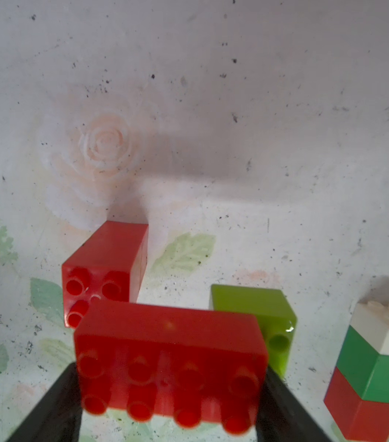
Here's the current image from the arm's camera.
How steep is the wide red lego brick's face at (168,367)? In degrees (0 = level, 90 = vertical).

7°

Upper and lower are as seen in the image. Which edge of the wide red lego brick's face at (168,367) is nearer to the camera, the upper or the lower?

Upper

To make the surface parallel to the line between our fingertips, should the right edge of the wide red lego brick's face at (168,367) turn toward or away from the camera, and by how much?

Turn it away from the camera by 4°

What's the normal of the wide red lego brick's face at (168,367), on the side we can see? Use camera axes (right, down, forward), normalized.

[0.02, 0.13, -0.99]

